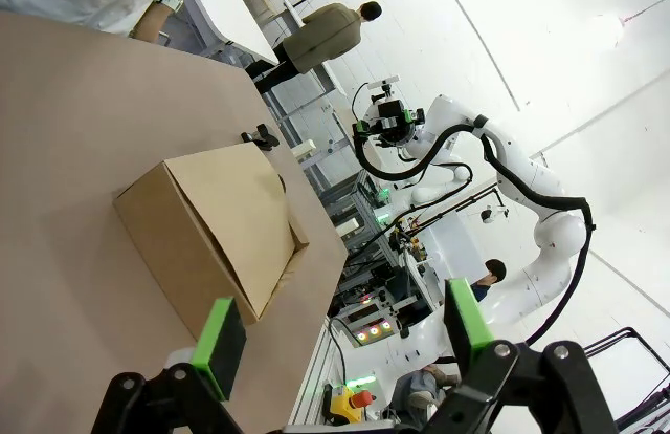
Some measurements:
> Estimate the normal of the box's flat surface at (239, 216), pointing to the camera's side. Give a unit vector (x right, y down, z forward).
(0.86, -0.44, -0.24)
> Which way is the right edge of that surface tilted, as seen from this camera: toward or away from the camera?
Away.
